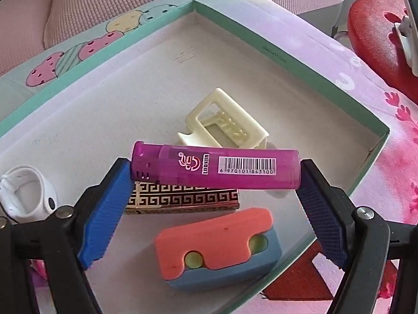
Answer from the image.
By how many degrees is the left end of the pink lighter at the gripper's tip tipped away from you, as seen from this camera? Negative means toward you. 4
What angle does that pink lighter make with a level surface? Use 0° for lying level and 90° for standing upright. 3°
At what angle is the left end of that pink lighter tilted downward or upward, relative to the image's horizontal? up by 3°
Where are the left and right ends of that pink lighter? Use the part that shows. <131, 160> and <300, 169>
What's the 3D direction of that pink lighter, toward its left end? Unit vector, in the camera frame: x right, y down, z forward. [-0.99, -0.05, 0.09]
